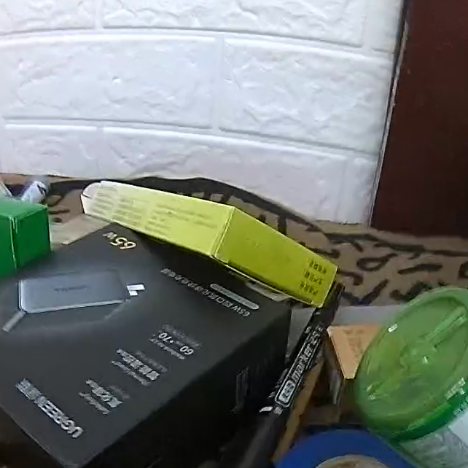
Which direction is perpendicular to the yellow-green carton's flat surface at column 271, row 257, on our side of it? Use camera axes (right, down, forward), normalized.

[0.65, -0.10, -0.75]

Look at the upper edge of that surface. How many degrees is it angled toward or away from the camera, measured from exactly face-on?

Away from the camera by 5°

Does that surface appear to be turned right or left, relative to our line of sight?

Right

